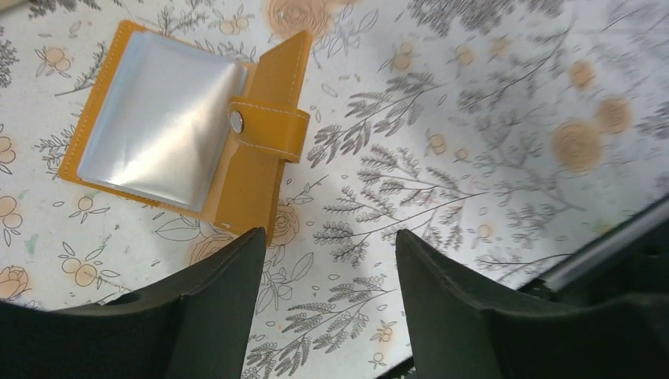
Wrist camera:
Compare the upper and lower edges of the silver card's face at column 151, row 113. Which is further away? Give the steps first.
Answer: Normal (right, down, forward): x=0.16, y=-0.19, z=-0.97
Result: upper
